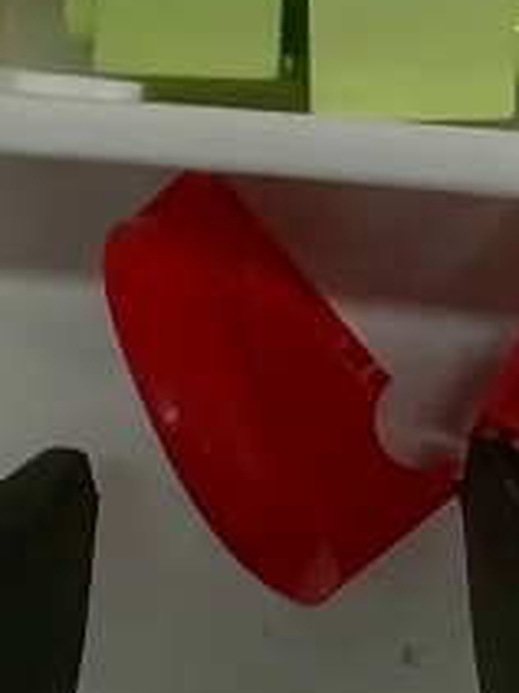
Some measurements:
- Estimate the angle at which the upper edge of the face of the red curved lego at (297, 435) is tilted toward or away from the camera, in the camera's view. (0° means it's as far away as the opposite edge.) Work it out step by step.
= Normal (right, down, forward): [0.22, -0.07, -0.97]
Result: Away from the camera by 1°.
